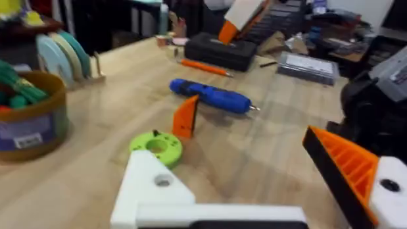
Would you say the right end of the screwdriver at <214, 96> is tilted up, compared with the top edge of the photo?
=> nope
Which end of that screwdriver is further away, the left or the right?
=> left
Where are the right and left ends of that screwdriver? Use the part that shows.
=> <258, 111> and <171, 81>
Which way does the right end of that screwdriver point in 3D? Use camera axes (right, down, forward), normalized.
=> (0.89, 0.33, -0.30)
